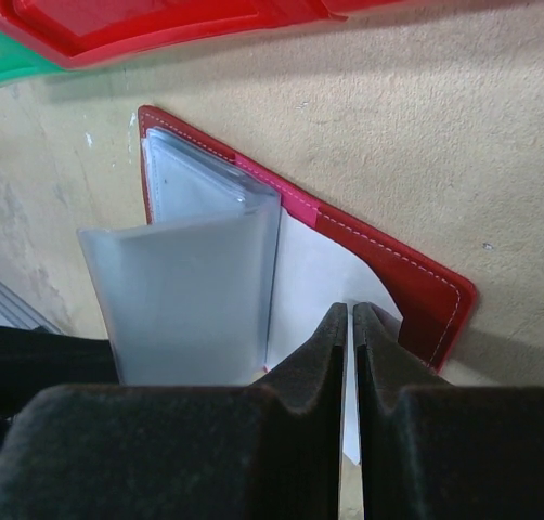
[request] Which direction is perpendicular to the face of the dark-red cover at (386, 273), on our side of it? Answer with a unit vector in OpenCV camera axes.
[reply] x=-0.70, y=0.38, z=-0.60
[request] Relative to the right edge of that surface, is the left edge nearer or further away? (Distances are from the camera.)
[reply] Further away
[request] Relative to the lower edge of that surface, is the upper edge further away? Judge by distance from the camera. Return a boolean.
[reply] False
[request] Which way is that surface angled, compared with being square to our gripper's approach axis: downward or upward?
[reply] Upward
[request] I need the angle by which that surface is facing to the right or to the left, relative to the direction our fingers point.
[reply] 38 deg to the left
